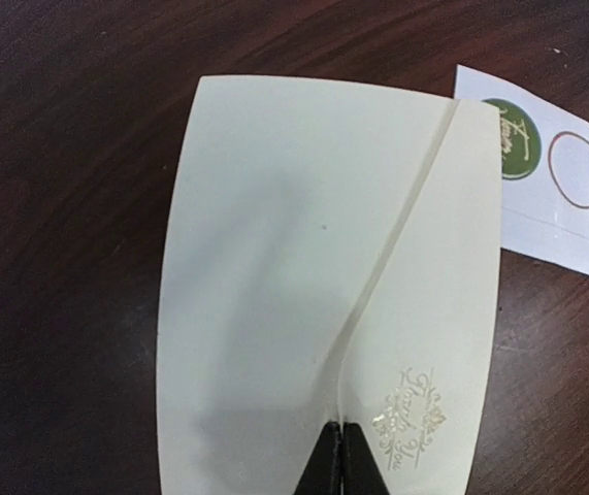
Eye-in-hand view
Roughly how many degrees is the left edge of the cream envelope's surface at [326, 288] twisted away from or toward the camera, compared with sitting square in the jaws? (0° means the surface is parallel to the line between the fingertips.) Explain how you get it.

Normal (right, down, forward): [-0.10, -0.12, -0.99]
Line between the fingertips: [0.99, 0.00, -0.14]
Result: 2 degrees toward the camera.

